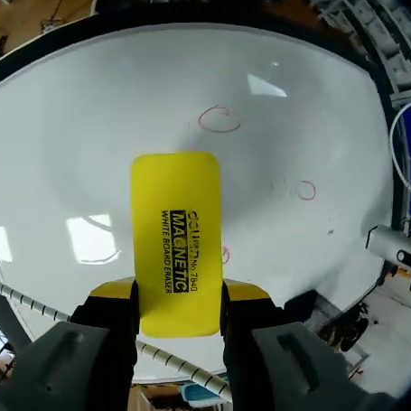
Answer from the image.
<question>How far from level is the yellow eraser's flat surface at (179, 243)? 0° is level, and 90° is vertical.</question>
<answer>14°</answer>
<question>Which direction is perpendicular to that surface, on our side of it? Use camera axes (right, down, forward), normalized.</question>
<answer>(0.14, -0.09, -0.99)</answer>
